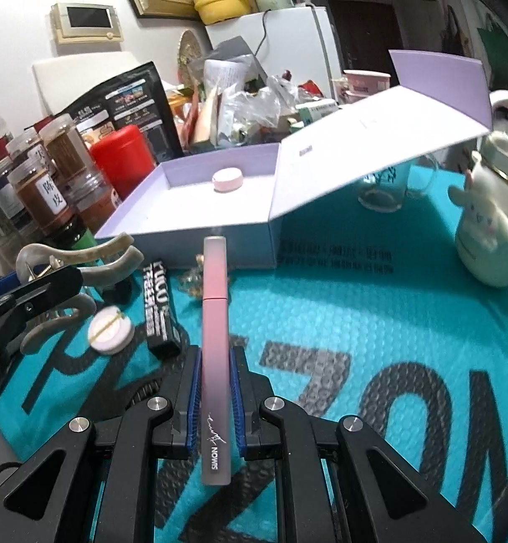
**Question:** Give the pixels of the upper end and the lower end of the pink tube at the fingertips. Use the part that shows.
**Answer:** [214, 236] and [215, 486]

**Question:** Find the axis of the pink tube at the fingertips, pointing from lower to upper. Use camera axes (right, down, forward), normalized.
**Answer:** (-0.08, -0.83, 0.55)

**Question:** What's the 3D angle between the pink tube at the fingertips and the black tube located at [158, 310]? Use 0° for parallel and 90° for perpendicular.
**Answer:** 21°.

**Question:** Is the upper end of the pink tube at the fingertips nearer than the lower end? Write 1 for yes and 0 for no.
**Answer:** 0

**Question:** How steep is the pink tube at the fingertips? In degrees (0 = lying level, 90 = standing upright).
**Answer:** 12°.

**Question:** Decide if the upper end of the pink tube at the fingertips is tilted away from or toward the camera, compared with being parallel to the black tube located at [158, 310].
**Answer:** Toward.

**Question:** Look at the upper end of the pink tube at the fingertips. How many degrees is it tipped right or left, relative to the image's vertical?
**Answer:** 0°.

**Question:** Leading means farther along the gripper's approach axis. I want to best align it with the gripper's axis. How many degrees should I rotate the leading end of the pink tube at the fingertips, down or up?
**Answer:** Turn it down by 45°.

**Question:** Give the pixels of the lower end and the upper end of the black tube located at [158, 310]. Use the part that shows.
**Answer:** [165, 357] and [152, 261]

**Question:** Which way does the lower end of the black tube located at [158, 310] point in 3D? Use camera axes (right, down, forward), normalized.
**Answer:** (0.36, 0.63, -0.69)

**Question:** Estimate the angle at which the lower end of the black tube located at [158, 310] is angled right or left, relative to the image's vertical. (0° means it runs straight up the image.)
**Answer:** Right by 8°.

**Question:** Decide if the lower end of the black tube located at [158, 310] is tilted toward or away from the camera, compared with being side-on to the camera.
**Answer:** Toward.

